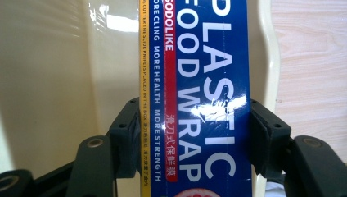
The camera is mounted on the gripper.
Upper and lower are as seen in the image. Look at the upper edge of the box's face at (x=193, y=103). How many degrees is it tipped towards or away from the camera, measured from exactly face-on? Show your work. Normal (right, down, forward): (0.07, -0.02, -1.00)
Result: 0°
